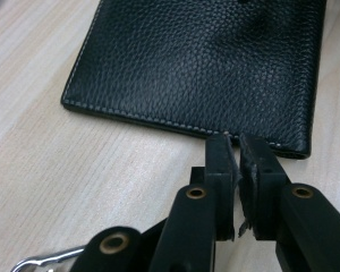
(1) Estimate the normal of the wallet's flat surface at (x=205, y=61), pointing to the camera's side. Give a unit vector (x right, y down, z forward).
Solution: (-0.16, -0.31, -0.94)
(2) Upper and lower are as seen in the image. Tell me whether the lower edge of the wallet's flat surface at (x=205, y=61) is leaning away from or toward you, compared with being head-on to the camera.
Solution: Toward
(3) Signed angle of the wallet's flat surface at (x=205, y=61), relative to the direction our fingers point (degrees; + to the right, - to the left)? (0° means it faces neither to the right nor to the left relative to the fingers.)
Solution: 1
